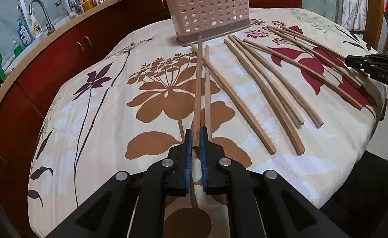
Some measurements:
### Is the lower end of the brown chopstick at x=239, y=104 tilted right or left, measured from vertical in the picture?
right

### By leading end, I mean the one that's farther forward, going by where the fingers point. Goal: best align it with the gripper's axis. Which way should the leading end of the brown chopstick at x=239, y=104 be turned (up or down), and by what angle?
turn it 27° down

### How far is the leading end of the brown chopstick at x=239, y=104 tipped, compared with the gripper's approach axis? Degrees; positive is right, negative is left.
-21

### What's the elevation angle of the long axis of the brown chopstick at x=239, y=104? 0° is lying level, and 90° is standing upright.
1°

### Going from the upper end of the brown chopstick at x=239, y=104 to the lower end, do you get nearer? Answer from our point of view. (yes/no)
yes

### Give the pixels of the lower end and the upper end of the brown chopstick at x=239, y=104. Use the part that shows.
x=274, y=153 and x=202, y=56

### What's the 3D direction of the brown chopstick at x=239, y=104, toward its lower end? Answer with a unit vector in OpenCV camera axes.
(0.32, 0.74, -0.60)

